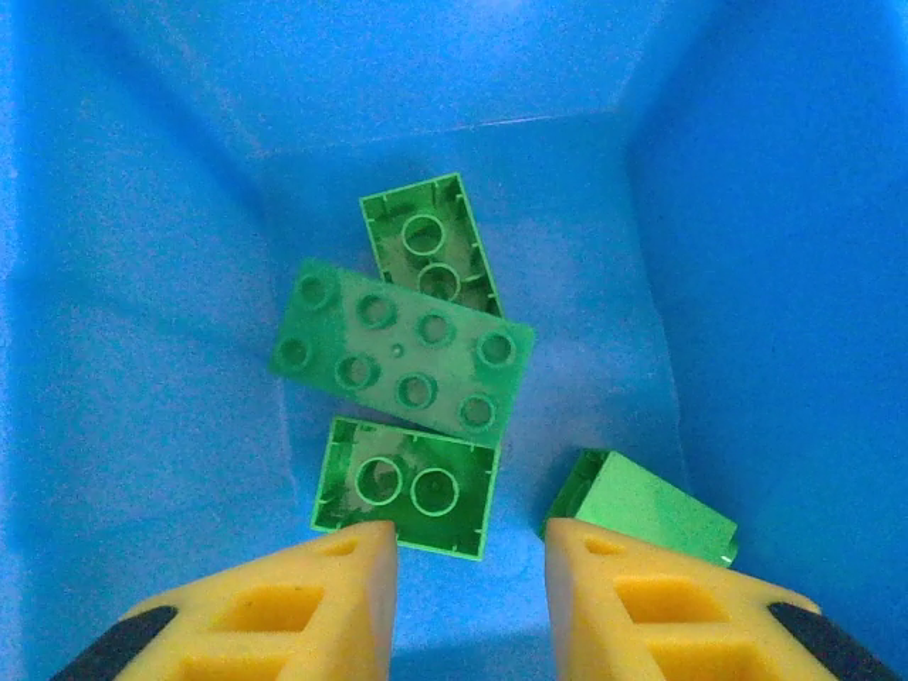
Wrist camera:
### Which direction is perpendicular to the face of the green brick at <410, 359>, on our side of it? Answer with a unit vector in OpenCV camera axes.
x=-0.03, y=-0.06, z=-1.00

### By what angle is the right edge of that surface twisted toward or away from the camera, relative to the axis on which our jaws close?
0°

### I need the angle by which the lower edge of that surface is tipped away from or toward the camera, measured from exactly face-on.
toward by 2°

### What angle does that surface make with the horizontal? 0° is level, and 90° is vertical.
6°

